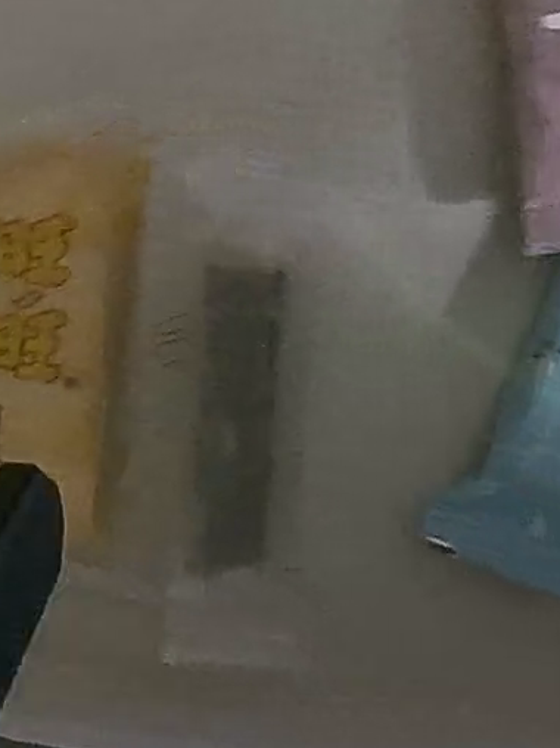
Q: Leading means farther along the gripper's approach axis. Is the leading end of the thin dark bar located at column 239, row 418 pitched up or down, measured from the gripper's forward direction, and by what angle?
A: up by 73°
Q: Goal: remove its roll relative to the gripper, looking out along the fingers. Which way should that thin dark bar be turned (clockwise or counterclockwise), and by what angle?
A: turn it counterclockwise by 5°
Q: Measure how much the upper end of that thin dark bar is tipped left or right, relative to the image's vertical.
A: right by 5°
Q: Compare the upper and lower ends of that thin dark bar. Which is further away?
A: the lower end
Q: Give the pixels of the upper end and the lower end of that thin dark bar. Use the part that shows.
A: column 254, row 259 and column 226, row 578
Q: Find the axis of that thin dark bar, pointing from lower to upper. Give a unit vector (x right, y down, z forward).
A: [0.09, -0.99, -0.11]
